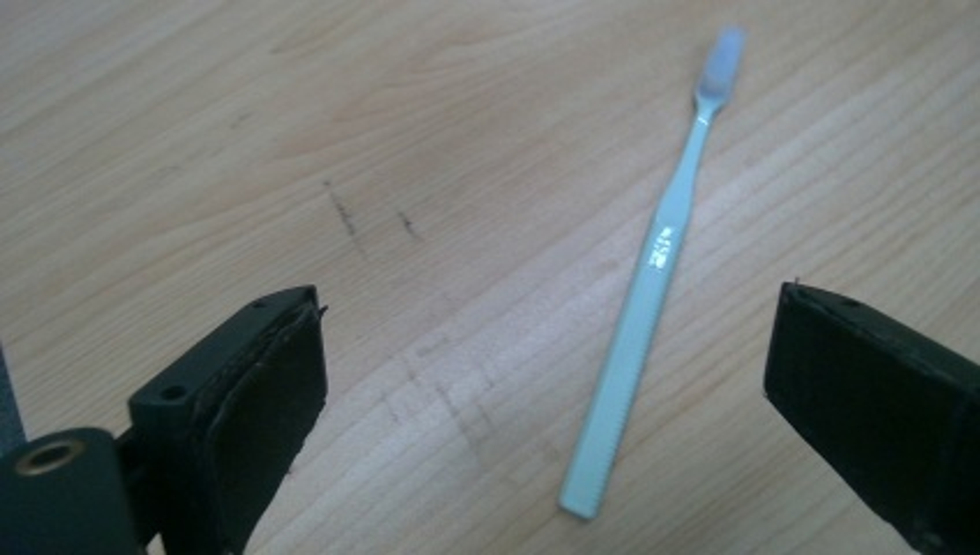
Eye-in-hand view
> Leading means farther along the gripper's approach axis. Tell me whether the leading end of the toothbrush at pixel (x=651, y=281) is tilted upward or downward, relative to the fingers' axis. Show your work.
Ends: upper (x=730, y=27); lower (x=576, y=514)
Axis, lower to upper (right, down, forward): x=0.37, y=-0.89, z=0.26
Fingers: x=0.00, y=-0.30, z=0.95
Result: up
